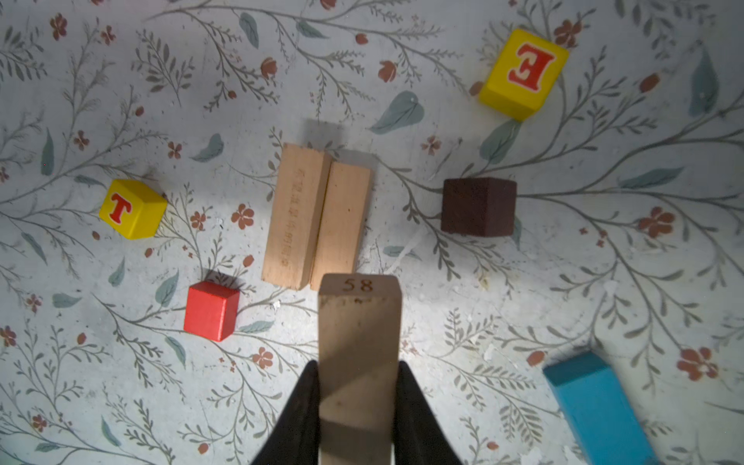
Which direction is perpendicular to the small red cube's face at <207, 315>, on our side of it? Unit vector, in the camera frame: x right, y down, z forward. x=-0.12, y=0.10, z=-0.99
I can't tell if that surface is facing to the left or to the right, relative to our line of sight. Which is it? Left
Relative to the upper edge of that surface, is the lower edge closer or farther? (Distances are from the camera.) Farther
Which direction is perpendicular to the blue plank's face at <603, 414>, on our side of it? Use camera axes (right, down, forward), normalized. x=-0.12, y=0.11, z=-0.99
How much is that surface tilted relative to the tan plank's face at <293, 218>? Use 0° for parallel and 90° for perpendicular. 1 degree
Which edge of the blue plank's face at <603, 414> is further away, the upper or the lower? Lower
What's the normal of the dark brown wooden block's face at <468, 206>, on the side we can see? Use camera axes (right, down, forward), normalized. x=-0.80, y=0.03, z=-0.60
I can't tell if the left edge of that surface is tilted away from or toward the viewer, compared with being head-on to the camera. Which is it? Away
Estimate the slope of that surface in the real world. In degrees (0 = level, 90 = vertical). 46 degrees
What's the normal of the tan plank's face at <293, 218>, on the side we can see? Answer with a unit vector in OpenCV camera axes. x=-0.13, y=0.10, z=-0.99
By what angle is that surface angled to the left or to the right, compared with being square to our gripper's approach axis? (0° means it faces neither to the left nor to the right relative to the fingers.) Left by 12 degrees
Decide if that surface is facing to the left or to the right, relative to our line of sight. Left
